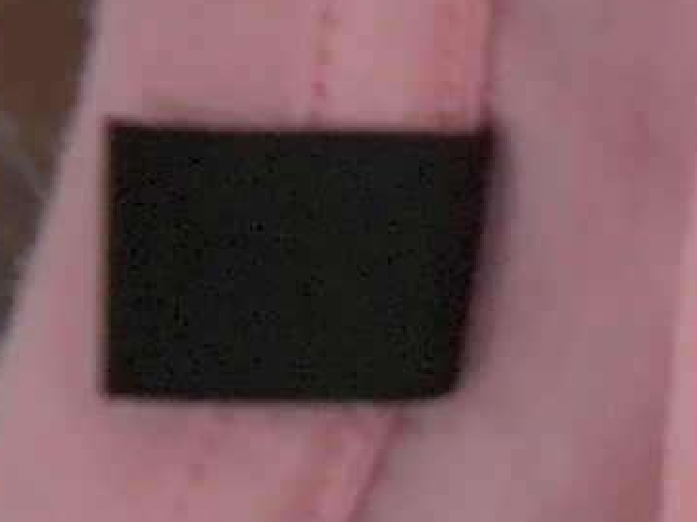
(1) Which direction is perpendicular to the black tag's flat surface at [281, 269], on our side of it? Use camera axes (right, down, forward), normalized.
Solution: [-0.30, 0.08, -0.95]
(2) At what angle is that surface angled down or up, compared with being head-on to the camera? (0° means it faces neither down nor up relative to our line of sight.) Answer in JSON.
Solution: {"direction": "down", "degrees": 5}
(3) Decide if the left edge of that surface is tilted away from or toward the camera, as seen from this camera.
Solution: away
